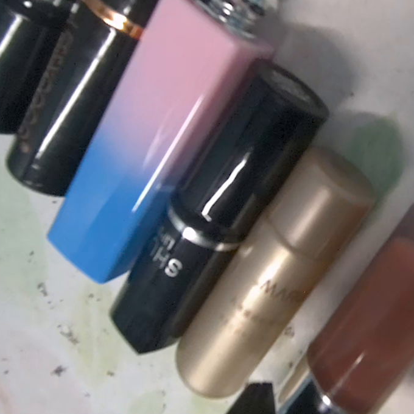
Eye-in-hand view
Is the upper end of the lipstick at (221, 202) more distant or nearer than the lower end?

Nearer

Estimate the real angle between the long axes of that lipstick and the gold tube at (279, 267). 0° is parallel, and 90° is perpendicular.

2°

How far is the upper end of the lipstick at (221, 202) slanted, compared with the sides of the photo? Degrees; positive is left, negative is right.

-33

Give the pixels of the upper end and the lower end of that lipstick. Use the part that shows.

(301, 81) and (127, 346)

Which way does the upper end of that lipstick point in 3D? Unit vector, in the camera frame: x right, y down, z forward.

[0.47, -0.73, -0.50]

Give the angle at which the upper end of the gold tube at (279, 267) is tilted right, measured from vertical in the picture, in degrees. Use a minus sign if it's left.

35

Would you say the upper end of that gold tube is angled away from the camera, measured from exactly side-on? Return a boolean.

False

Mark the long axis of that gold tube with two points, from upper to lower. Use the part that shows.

(350, 164) and (194, 391)

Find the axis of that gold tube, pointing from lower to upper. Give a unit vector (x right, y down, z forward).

[0.46, -0.75, -0.49]

